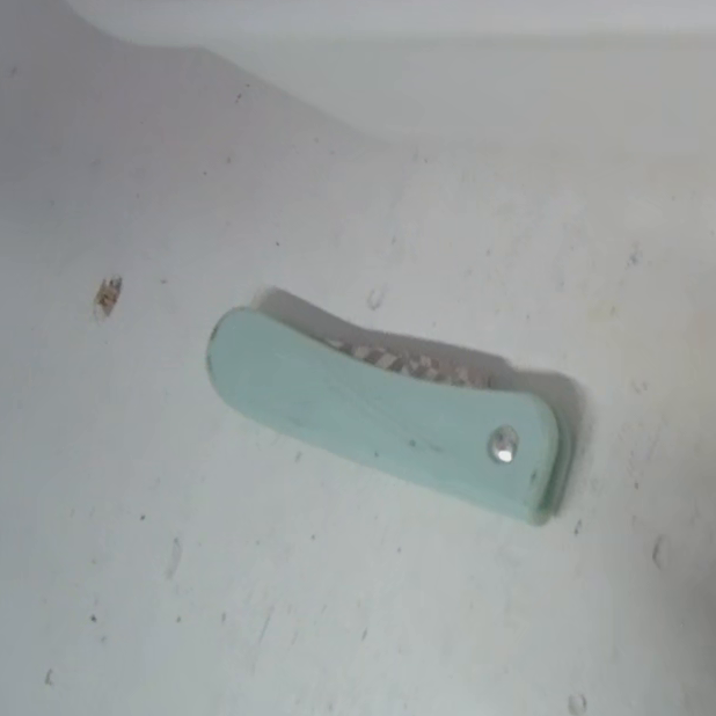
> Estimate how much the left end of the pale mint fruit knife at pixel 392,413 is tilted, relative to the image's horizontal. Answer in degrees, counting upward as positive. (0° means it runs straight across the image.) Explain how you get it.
Ends: left 206,349; right 564,473
Result: 19
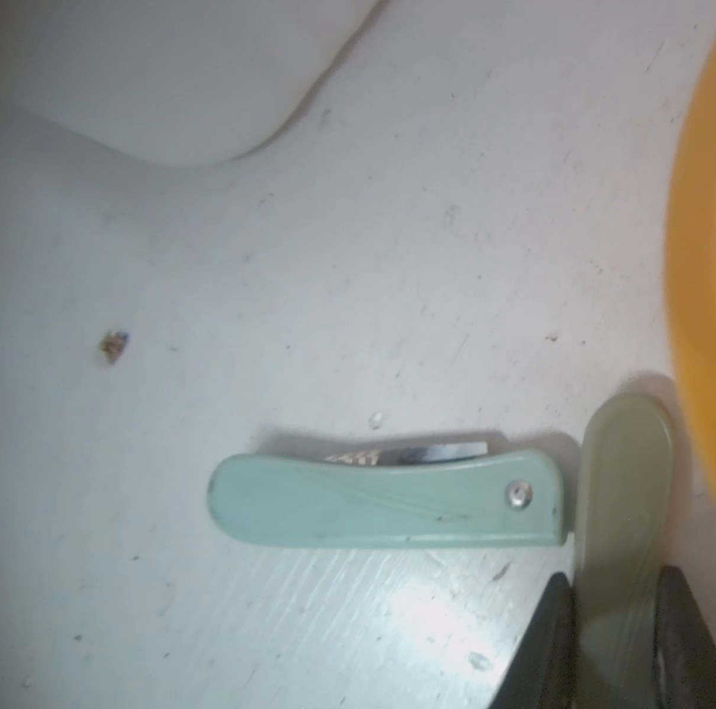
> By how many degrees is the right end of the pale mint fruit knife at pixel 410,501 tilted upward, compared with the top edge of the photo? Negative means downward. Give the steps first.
Ends: right 564,496; left 203,509
Result: 2
